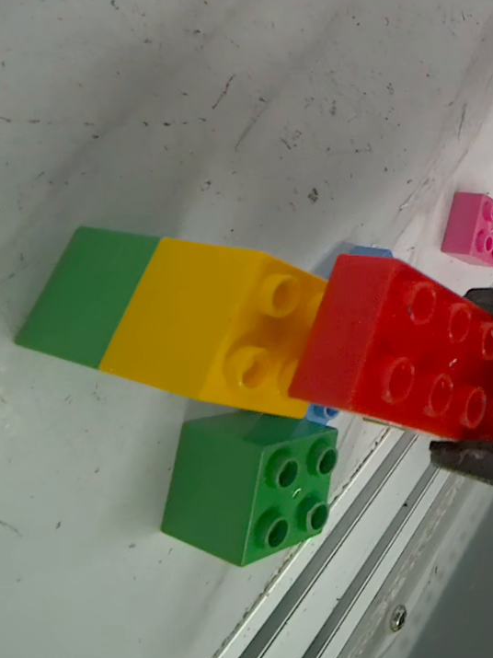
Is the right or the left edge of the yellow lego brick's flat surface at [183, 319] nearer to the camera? Right.
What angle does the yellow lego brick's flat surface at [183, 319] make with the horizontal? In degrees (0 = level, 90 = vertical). 90 deg.
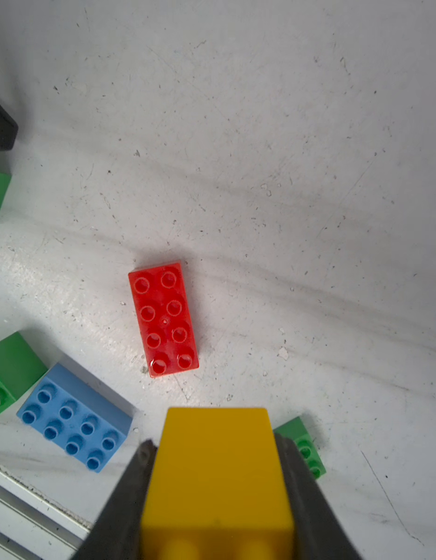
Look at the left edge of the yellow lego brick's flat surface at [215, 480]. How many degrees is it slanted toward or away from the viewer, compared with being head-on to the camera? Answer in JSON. {"direction": "toward", "degrees": 2}
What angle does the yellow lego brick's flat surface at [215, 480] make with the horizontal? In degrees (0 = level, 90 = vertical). 81 deg.
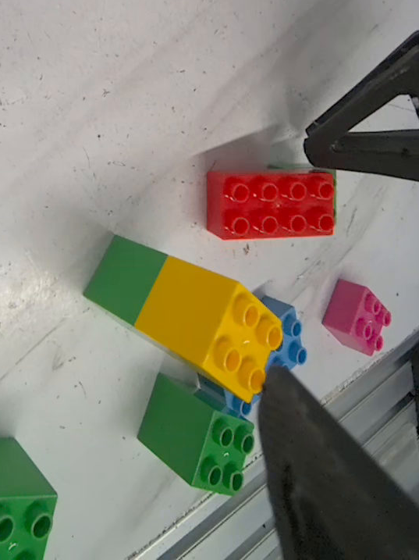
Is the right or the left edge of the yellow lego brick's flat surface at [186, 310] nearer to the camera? Right.
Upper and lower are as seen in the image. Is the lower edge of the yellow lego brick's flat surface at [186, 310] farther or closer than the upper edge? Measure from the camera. Closer.
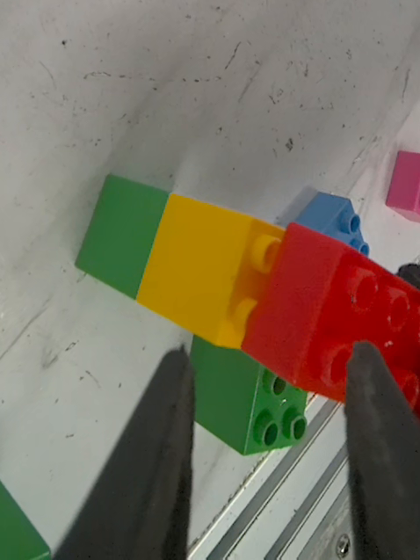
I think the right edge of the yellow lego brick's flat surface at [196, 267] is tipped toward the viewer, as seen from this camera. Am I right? Yes.
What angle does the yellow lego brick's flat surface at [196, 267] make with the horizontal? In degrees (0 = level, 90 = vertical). 90 deg.
